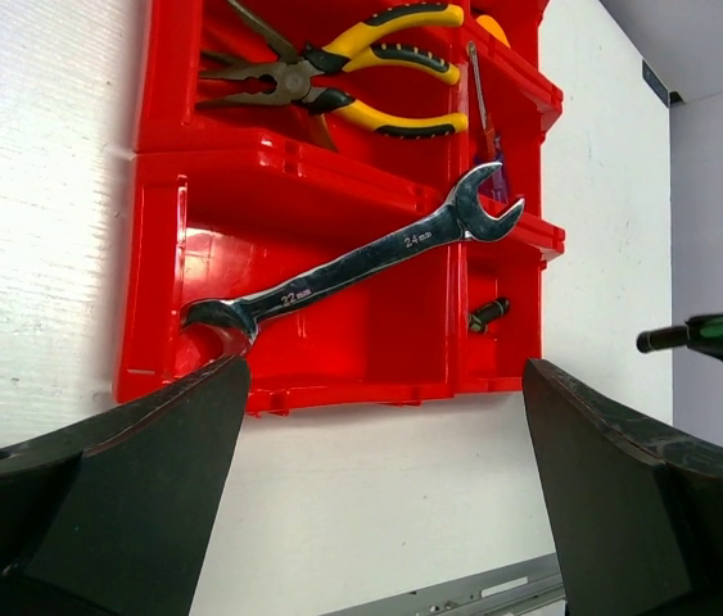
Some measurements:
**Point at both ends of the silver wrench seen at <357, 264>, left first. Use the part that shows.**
<191, 341> and <519, 189>

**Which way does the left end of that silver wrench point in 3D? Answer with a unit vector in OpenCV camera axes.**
x=-0.89, y=0.43, z=-0.14

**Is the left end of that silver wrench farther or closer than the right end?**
Closer.

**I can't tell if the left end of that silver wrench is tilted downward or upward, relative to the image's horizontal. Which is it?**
Down.

